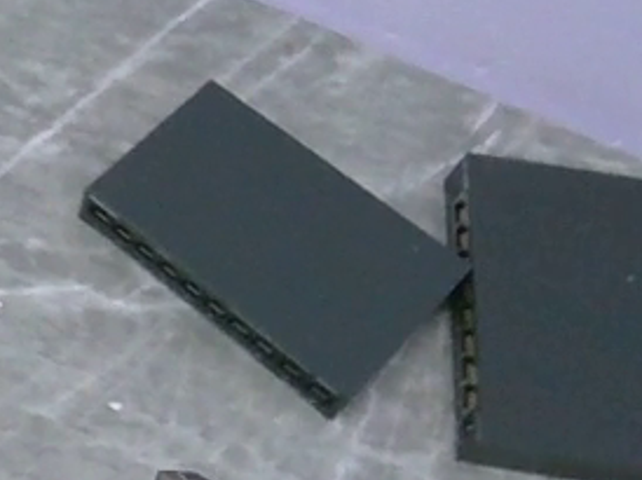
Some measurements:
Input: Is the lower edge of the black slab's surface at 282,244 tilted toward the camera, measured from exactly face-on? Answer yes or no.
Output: Yes.
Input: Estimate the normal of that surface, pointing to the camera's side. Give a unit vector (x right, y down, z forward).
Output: (0.32, -0.51, -0.80)
